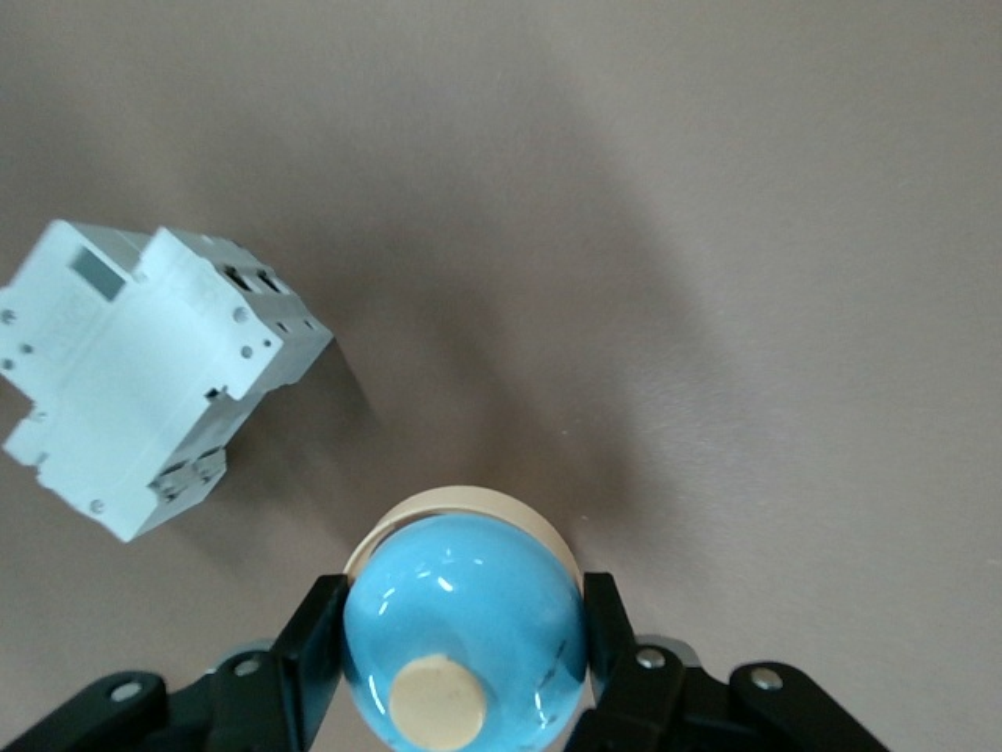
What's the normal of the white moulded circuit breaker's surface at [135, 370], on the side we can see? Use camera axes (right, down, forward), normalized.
[-0.09, 0.11, -0.99]
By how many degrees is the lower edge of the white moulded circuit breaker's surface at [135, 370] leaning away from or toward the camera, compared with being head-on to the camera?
7° away
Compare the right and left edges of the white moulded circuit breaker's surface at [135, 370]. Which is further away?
left
